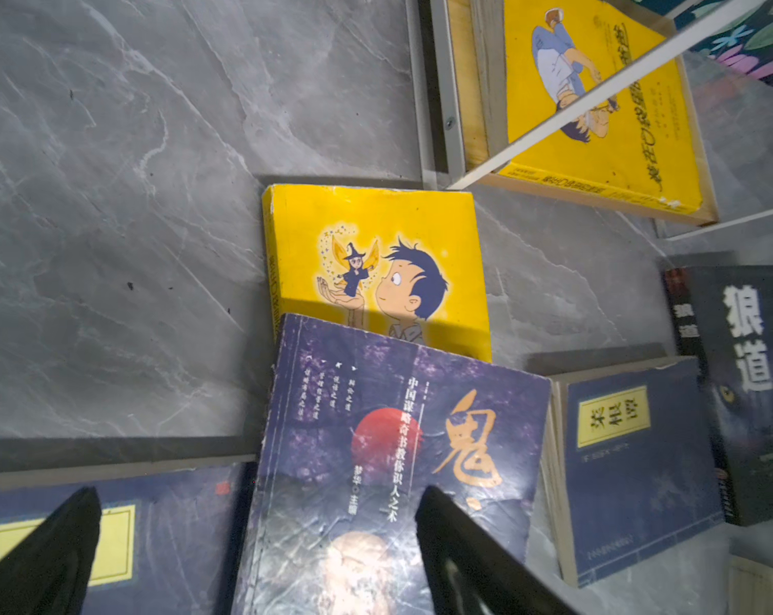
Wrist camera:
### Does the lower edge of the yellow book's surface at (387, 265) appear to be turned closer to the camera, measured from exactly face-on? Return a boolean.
True

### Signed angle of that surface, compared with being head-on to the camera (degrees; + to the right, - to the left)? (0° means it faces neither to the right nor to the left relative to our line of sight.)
34

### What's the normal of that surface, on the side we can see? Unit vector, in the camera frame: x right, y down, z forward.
[0.54, -0.10, -0.83]

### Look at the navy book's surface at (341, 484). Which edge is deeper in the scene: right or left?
Right.

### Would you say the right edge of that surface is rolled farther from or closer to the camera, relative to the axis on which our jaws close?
Farther.

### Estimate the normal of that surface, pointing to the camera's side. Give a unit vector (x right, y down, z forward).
[0.50, -0.15, -0.85]

